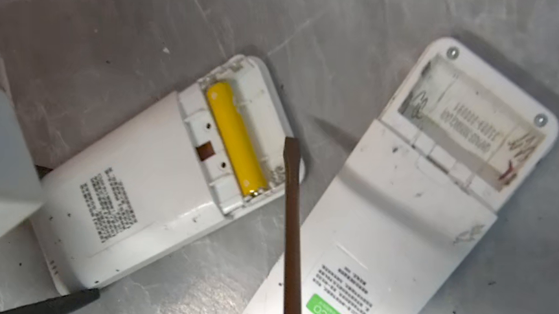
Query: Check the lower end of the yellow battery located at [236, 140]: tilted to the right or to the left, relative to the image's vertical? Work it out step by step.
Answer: Ends: lower [256, 194]; upper [215, 83]
Result: Right.
